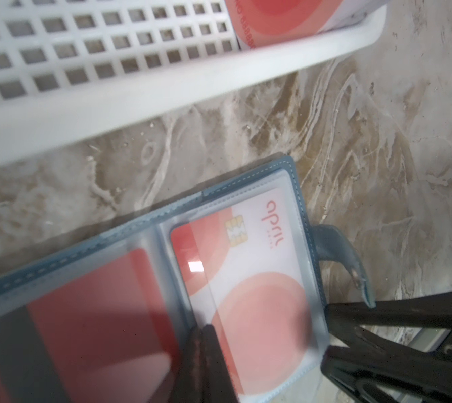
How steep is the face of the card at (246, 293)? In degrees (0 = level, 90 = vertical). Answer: 2°.
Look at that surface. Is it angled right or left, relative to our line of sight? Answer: Right.
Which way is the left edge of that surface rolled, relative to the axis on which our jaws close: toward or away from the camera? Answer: Toward.
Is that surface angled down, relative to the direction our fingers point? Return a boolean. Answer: False
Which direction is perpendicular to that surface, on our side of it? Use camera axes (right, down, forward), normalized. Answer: x=0.53, y=-0.03, z=-0.85
